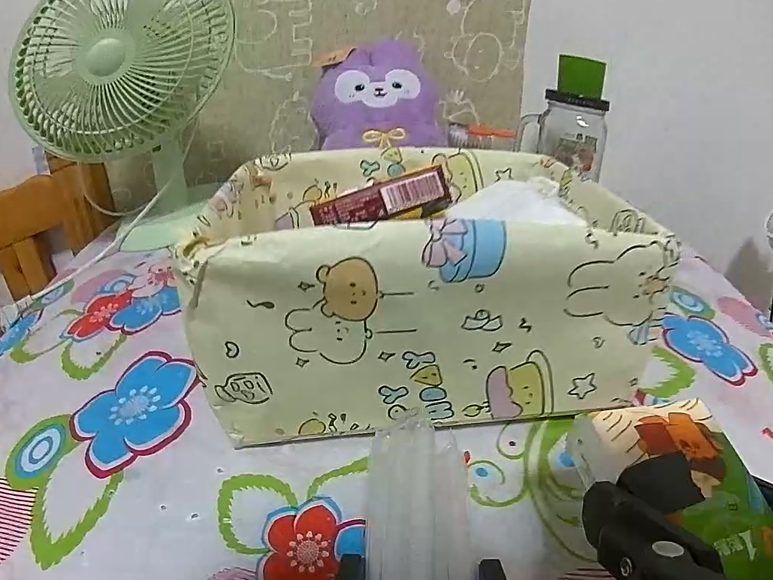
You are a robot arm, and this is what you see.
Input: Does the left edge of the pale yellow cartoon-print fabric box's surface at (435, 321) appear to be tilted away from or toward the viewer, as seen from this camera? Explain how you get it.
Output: Normal (right, down, forward): (0.13, 0.50, -0.86)
Result: toward
